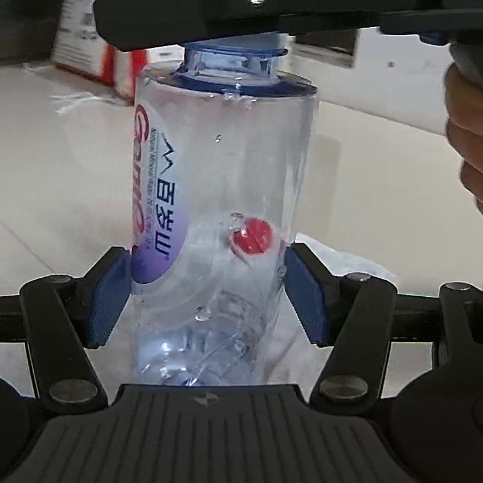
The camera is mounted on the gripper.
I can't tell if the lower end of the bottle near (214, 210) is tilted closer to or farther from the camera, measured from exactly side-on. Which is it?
Farther from the camera
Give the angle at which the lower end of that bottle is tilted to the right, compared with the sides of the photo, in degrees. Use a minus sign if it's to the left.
-6
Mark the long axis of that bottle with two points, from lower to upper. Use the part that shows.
(195, 390) and (233, 28)
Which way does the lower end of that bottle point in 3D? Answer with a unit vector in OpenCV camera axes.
(-0.12, 0.90, 0.41)
